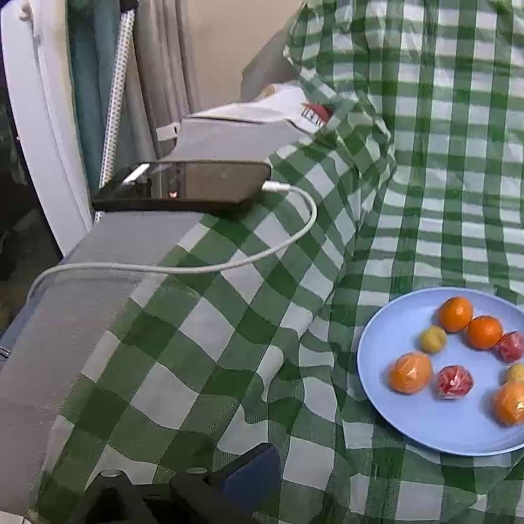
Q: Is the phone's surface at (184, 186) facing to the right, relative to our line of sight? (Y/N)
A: N
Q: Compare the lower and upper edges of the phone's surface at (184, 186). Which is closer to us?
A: the lower edge
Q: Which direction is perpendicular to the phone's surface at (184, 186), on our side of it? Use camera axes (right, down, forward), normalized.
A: x=-0.08, y=-0.78, z=-0.62
